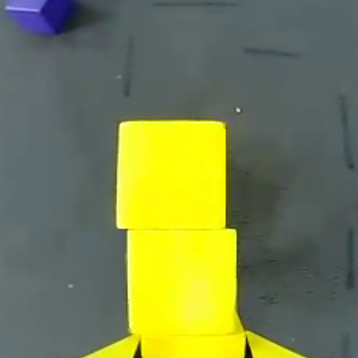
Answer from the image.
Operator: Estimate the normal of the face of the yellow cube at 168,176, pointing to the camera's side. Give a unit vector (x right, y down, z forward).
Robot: (-0.03, -0.10, -0.99)
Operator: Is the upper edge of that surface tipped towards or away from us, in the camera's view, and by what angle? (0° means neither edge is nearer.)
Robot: 6 degrees away
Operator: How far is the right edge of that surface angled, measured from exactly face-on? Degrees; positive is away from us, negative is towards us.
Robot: -4
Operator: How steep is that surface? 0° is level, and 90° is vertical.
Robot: 2 degrees
